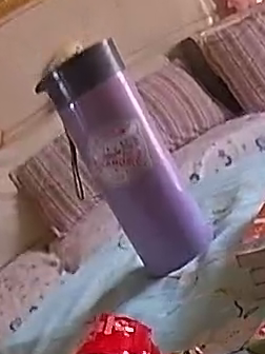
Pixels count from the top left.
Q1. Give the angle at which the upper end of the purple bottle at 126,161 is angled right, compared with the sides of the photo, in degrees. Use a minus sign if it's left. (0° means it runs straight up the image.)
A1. -27

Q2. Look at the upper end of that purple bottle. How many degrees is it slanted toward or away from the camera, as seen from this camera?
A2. 2 degrees toward the camera.

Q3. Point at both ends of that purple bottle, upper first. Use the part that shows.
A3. 73,54 and 184,268

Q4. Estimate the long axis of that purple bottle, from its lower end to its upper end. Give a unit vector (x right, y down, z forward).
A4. [-0.50, -0.86, -0.05]

